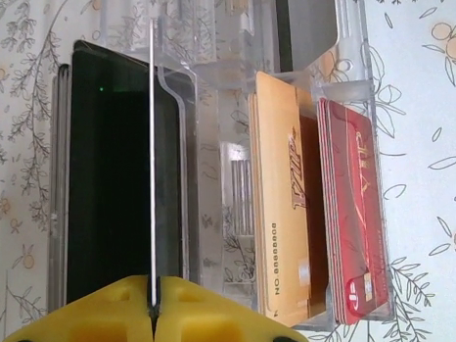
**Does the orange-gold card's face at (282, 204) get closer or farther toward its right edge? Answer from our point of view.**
farther

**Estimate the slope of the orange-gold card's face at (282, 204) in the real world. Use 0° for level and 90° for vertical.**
61 degrees

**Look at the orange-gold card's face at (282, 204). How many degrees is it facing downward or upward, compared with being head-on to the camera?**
4 degrees upward

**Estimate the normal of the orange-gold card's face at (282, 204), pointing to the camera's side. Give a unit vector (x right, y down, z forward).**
[0.79, -0.09, -0.61]

